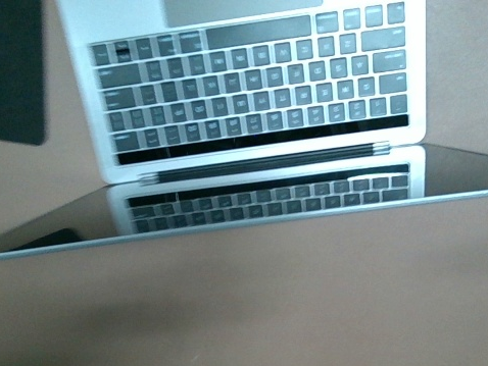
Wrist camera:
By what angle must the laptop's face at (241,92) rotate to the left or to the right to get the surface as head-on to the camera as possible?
turn it to the right by 2 degrees
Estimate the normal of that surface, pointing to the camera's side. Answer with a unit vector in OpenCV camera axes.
[-0.02, 0.15, -0.99]
